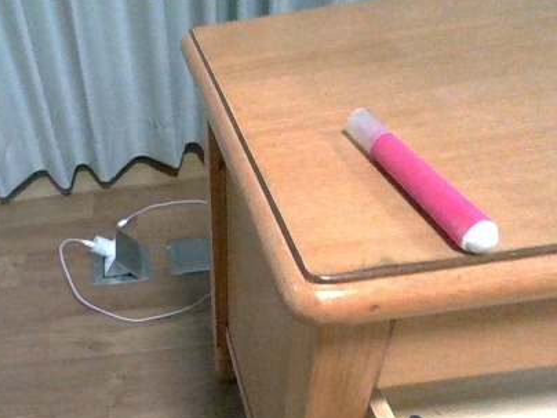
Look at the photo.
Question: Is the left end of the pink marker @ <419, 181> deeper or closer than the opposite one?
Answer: Deeper

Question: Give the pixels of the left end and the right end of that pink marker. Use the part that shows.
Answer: <350, 115> and <490, 251>

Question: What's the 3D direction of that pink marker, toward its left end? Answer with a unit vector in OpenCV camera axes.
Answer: [-0.28, -0.49, 0.82]

